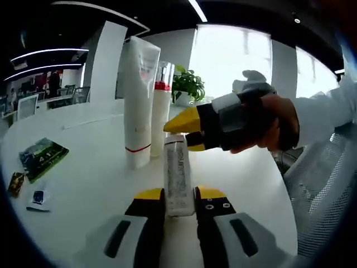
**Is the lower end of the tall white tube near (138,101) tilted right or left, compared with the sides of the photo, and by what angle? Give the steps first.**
Ends: lower (140,168); upper (145,37)
Result: 2 degrees left

